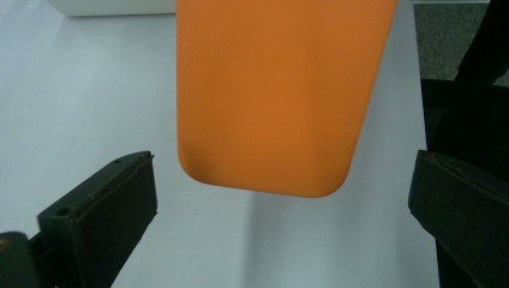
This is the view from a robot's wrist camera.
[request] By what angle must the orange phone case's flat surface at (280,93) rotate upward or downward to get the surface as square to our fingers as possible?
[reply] Turn it upward by 3°
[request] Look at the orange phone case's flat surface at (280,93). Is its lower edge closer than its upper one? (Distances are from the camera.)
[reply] No
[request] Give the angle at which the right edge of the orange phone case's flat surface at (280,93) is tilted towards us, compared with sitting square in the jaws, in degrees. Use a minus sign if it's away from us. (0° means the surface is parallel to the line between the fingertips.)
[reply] 5
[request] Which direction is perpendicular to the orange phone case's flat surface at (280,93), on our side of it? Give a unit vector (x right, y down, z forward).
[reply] (-0.08, 0.35, -0.93)
